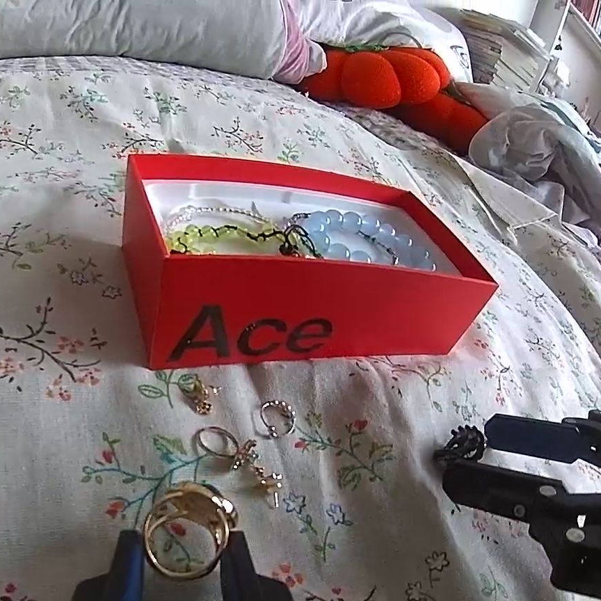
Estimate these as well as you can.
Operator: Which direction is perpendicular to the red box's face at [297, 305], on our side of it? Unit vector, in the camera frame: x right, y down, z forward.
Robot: x=0.38, y=0.66, z=-0.65
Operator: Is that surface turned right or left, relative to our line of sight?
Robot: right
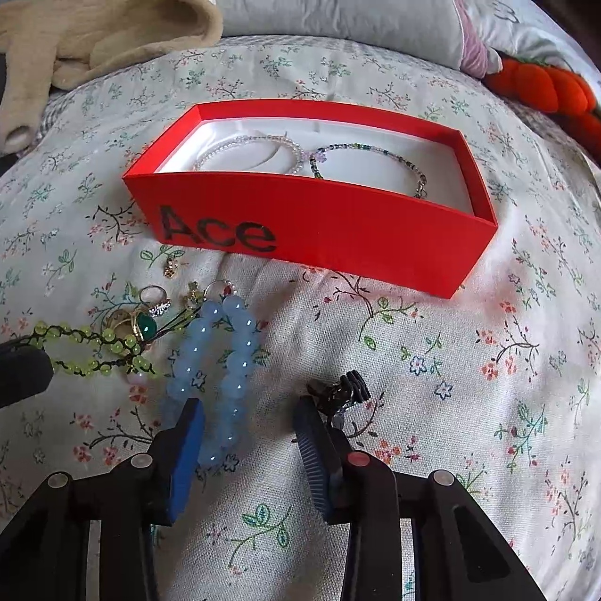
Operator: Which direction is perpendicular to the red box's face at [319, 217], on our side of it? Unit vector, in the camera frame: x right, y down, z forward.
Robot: x=-0.25, y=0.83, z=-0.49
